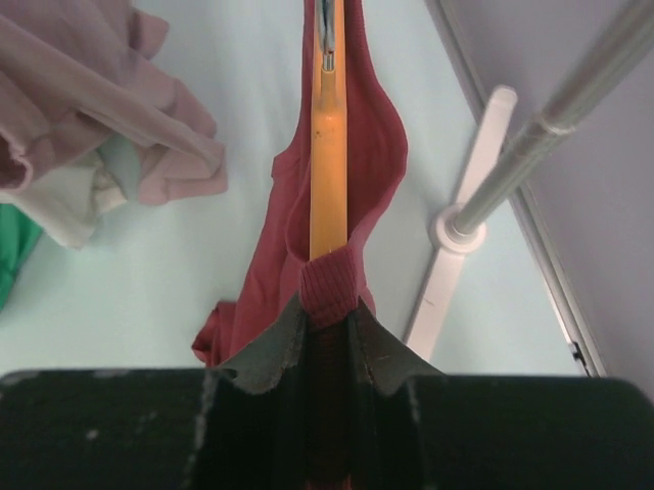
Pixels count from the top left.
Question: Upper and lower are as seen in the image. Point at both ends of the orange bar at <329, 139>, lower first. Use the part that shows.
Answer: <328, 259> and <331, 0>

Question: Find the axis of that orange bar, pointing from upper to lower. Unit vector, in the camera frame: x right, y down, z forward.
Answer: (-0.01, 0.99, -0.16)

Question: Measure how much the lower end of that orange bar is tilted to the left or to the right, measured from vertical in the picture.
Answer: 1 degree to the left

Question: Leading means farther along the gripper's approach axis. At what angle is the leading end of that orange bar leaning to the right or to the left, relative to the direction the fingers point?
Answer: 1 degree to the right

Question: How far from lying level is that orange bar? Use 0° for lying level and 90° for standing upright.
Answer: 3 degrees

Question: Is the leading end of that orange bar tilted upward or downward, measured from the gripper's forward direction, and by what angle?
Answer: 30 degrees upward

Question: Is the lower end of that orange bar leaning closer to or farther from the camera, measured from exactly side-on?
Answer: closer to the camera

